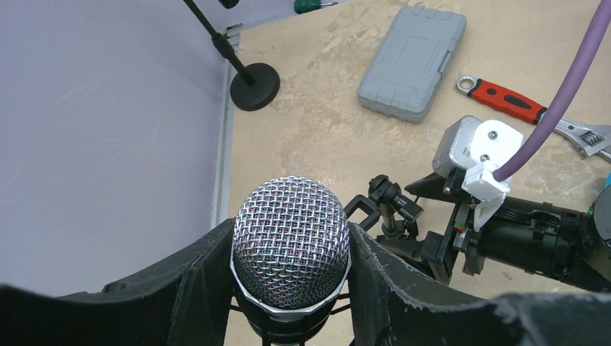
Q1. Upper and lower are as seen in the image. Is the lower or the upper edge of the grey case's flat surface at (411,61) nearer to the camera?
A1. lower

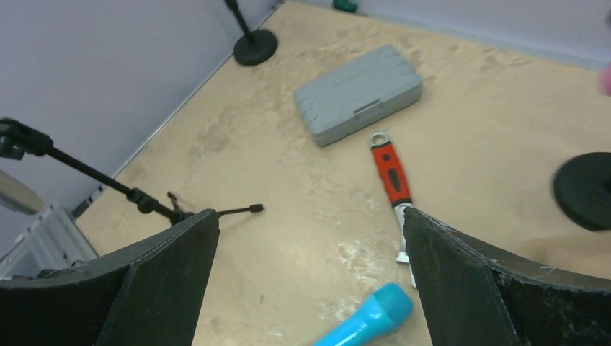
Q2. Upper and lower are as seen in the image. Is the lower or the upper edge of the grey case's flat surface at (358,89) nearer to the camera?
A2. lower

